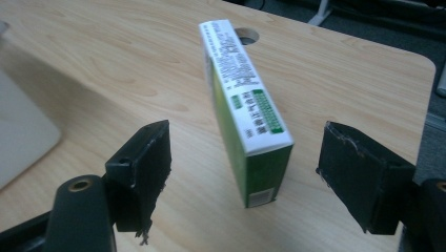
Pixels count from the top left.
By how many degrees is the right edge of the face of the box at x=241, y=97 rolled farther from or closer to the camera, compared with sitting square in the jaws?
3 deg closer
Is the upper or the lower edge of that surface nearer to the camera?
Lower
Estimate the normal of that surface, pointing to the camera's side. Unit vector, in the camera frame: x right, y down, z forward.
[-0.05, -0.60, -0.80]
